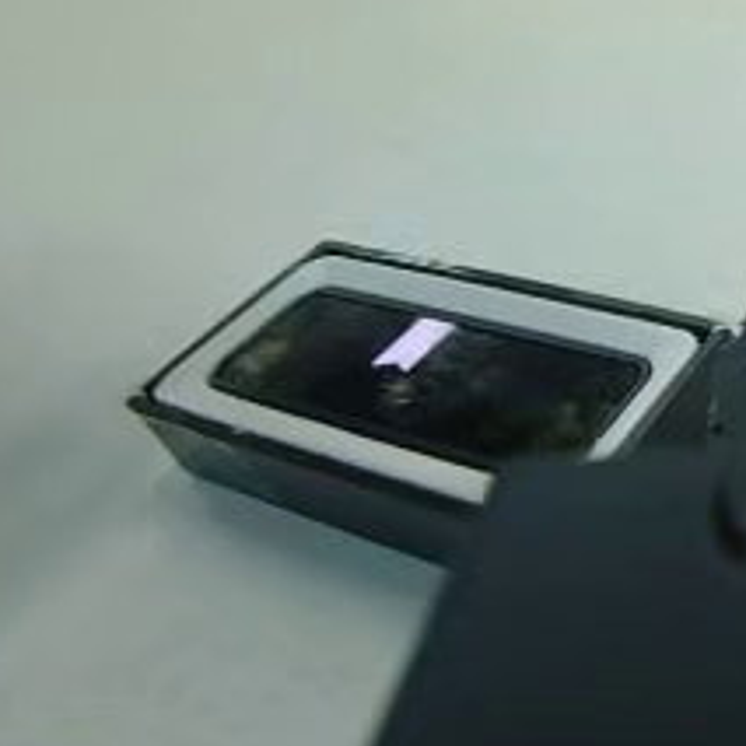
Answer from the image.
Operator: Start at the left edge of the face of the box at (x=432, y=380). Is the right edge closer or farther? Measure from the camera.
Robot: Closer
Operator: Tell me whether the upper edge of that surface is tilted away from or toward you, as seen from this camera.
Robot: Away
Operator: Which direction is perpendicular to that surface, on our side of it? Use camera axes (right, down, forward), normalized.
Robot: x=-0.45, y=-0.68, z=-0.58
